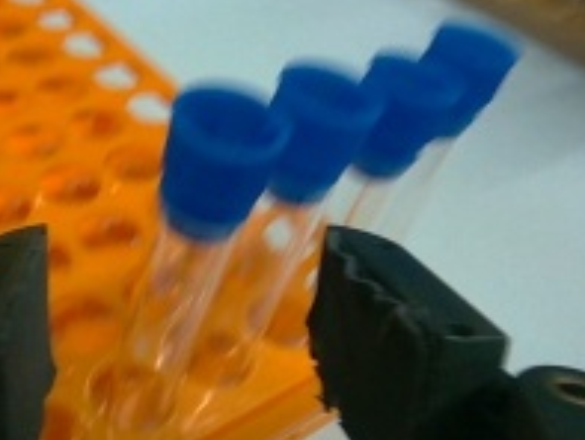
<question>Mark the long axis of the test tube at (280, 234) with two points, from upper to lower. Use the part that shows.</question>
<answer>(344, 72) and (218, 388)</answer>
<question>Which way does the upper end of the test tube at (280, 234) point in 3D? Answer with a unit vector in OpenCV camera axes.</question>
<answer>x=0.25, y=-0.64, z=-0.72</answer>
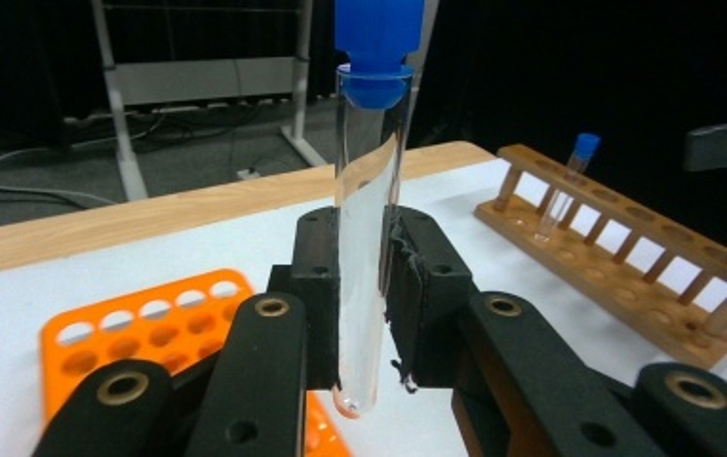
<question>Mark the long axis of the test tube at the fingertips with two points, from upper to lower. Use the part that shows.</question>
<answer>(377, 66) and (354, 418)</answer>
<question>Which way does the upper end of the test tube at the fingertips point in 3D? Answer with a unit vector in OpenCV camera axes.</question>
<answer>x=0.05, y=-0.87, z=-0.50</answer>
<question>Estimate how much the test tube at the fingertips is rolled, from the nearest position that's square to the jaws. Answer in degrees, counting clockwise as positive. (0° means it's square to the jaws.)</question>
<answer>0</answer>
